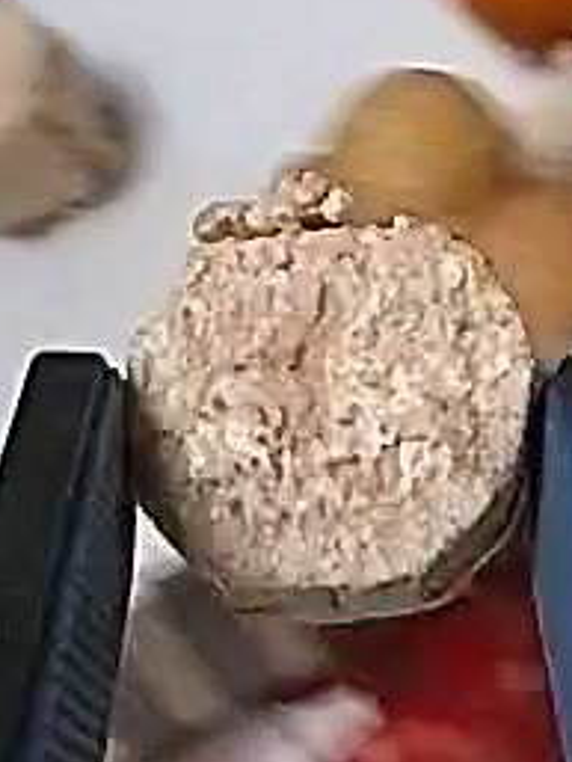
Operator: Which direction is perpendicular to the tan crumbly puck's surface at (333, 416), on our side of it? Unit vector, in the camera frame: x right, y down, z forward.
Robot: [-0.15, -0.26, -0.96]
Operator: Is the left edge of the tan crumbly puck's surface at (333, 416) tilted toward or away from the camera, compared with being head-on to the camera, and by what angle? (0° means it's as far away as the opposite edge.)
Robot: 7 deg away
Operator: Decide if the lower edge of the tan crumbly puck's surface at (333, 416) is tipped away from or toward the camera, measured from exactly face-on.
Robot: toward
